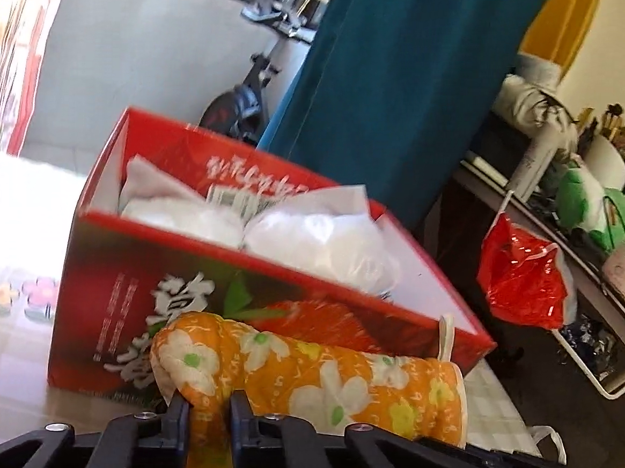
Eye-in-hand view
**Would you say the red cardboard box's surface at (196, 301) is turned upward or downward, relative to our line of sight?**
Down.

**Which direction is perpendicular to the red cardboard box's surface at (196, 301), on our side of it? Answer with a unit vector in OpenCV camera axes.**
x=0.28, y=0.49, z=-0.83

